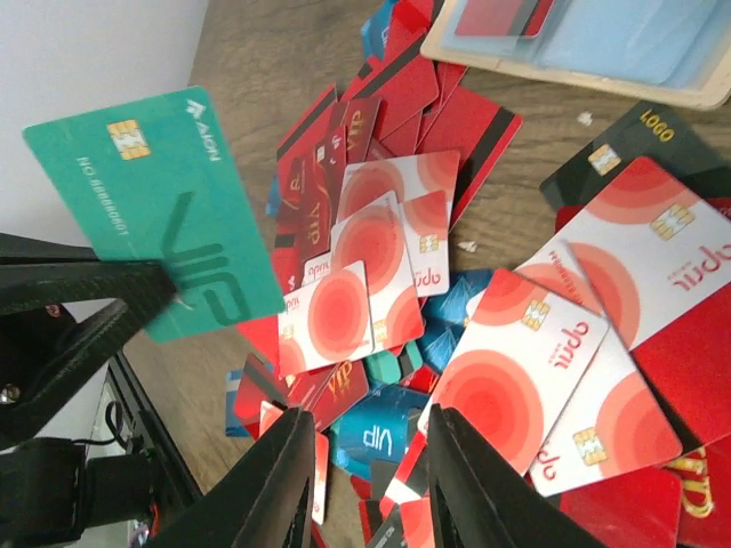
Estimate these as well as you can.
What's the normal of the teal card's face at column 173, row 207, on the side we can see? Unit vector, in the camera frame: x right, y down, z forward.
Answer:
(0.15, 0.53, -0.83)
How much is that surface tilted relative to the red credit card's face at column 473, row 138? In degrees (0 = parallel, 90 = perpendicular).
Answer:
70°
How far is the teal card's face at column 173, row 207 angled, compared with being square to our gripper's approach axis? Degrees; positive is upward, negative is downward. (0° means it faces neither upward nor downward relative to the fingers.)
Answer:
-8
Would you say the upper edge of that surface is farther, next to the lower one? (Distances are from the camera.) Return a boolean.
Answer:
false
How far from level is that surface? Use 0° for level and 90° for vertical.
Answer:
71°
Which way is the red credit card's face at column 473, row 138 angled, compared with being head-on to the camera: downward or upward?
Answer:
up
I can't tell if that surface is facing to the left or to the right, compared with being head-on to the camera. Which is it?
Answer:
left
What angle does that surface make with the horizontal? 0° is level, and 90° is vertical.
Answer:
1°
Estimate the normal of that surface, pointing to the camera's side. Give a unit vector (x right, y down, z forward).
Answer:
(-0.74, -0.16, -0.65)
